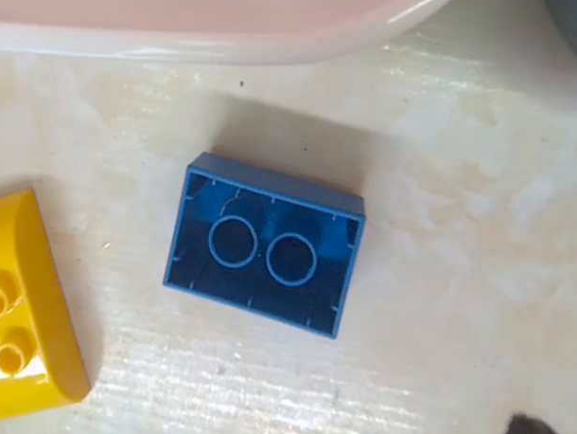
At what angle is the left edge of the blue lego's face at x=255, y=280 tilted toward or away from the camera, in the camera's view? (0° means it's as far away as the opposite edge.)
6 deg away from the camera

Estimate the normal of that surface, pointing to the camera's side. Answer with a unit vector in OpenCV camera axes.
(-0.05, 0.03, -1.00)

